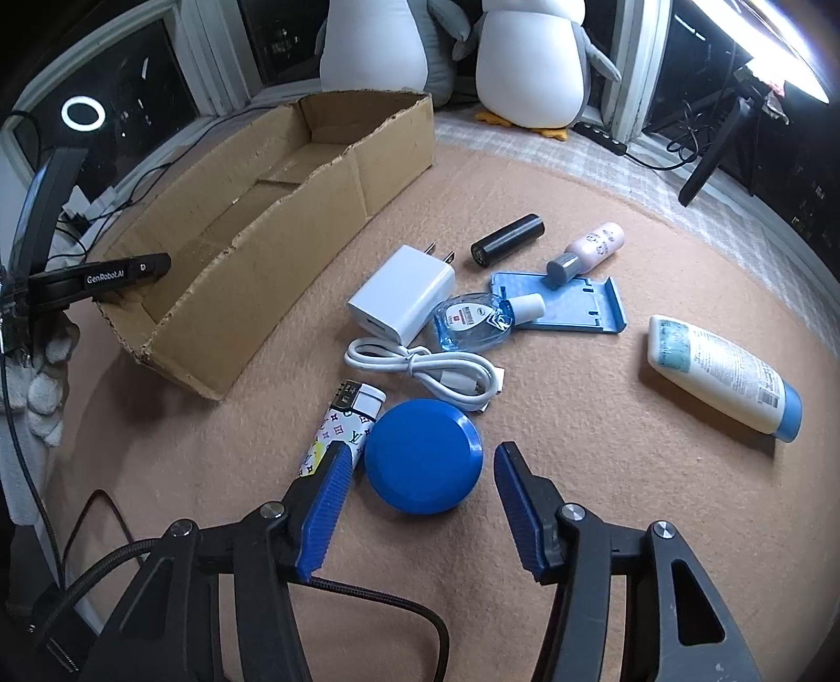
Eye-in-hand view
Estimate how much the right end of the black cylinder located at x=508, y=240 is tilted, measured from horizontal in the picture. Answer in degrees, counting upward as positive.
31
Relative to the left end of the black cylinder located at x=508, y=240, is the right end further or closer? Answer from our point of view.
further
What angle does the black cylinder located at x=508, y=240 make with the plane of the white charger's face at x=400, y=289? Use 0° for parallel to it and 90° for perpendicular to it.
2 deg
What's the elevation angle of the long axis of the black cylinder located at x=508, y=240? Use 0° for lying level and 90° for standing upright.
3 deg
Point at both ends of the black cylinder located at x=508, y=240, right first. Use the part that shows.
x=542, y=220 and x=474, y=261
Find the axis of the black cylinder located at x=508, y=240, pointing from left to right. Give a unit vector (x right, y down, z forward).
[0.80, -0.57, 0.20]
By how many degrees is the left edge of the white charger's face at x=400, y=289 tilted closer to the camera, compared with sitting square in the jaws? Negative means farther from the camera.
-3
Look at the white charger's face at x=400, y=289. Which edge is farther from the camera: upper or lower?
upper
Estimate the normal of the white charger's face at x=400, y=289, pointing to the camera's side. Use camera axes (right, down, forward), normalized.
[-0.06, -0.46, -0.88]
